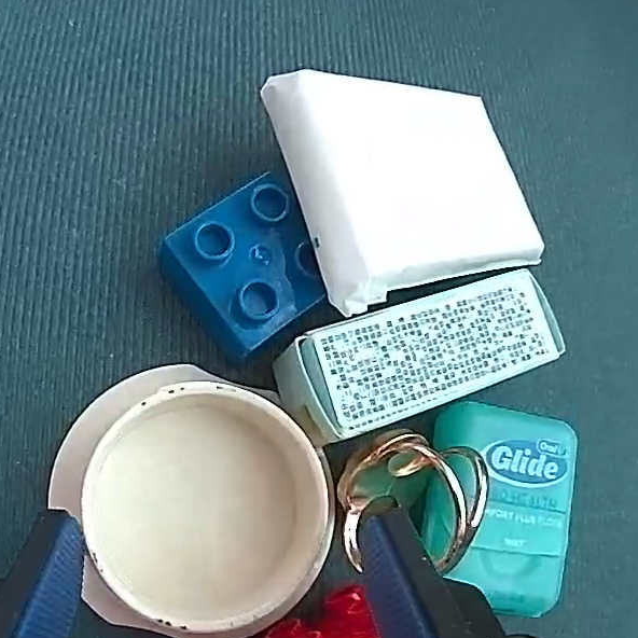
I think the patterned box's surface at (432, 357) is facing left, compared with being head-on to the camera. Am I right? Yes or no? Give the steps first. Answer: Normal (right, down, forward): (0.32, -0.24, -0.92)
Result: no
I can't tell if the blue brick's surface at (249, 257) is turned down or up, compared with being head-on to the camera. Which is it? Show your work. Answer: Normal (right, down, forward): (0.21, -0.25, -0.95)
Result: up
